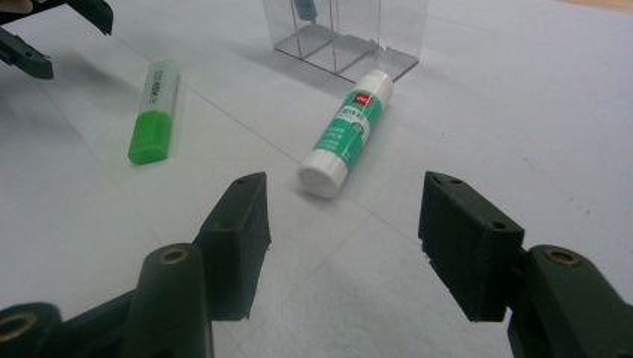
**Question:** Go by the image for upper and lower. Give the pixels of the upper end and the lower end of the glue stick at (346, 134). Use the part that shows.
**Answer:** (385, 73) and (309, 191)

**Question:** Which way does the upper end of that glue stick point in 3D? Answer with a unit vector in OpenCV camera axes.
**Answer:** [0.46, -0.72, 0.51]

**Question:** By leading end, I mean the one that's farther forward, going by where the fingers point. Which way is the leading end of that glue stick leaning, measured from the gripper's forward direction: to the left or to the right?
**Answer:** to the right

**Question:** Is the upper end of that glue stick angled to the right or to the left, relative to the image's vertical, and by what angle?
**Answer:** to the right by 33 degrees

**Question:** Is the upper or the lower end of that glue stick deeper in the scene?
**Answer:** the upper end

